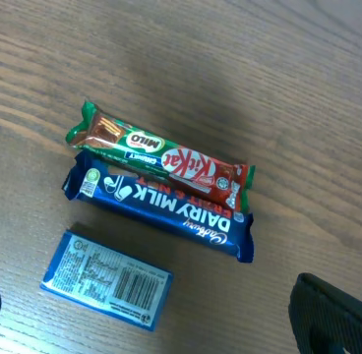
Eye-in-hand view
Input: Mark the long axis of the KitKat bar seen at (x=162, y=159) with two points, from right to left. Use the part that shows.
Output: (x=254, y=197) and (x=71, y=122)
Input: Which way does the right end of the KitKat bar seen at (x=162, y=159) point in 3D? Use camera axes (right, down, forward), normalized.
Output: [0.91, 0.37, 0.16]
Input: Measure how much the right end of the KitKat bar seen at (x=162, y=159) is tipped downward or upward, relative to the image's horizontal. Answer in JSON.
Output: {"direction": "down", "degrees": 22}
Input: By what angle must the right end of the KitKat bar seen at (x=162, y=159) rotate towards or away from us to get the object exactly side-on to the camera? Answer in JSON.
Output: {"turn": "towards", "degrees": 5}
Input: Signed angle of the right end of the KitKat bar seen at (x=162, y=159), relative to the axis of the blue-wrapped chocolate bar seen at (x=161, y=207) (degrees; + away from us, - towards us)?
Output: -1
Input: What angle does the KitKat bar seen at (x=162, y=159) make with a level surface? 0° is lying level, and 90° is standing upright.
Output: 1°.
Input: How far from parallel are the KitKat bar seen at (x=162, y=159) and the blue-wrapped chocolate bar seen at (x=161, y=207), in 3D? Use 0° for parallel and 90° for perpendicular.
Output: 1°.
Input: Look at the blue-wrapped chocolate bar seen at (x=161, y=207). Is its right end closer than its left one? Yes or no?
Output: No.
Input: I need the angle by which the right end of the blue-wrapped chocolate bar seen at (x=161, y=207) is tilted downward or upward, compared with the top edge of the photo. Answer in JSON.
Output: {"direction": "down", "degrees": 21}
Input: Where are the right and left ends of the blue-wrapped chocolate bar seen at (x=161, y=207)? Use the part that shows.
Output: (x=258, y=244) and (x=69, y=171)
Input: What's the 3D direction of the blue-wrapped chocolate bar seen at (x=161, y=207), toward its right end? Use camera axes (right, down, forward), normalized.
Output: [0.92, 0.36, 0.17]
